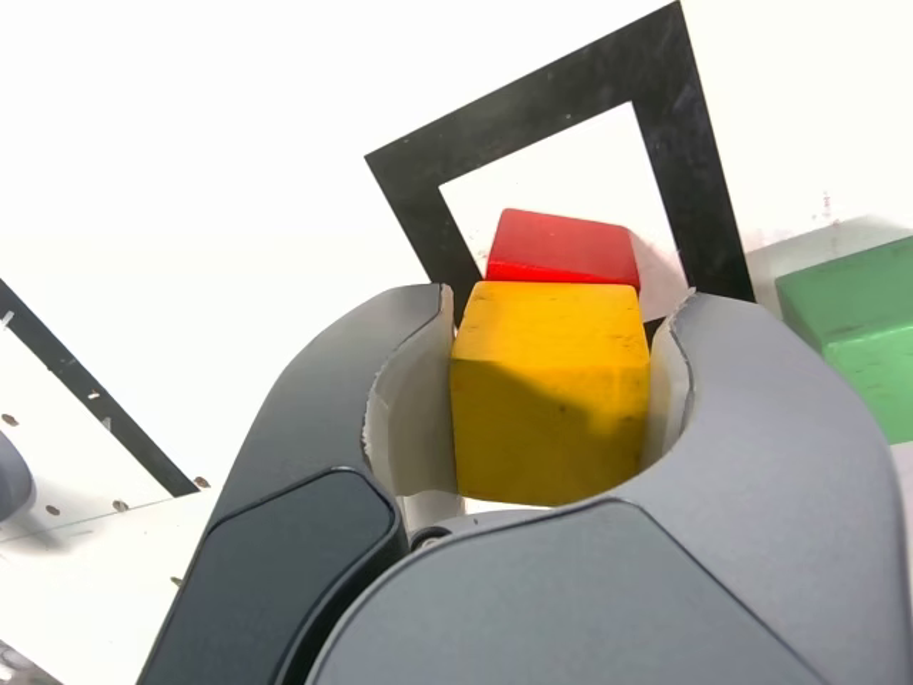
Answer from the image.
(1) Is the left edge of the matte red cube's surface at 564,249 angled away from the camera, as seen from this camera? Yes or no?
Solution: no
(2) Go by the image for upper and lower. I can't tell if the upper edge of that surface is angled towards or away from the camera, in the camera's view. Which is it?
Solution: away from the camera
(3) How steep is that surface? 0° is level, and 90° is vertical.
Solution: 90°
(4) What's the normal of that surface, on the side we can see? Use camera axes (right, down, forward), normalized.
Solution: [0.10, -0.82, -0.56]
